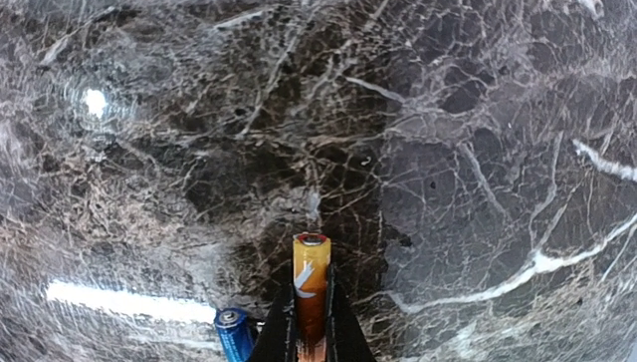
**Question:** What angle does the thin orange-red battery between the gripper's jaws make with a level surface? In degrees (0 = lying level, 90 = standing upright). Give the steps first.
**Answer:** Ends: upper (x=311, y=233); lower (x=311, y=360)
Axis, lower to upper (right, down, forward): [0.00, -0.99, -0.16]
Up: [0.08, 0.25, -0.97]
Result: 5 degrees.

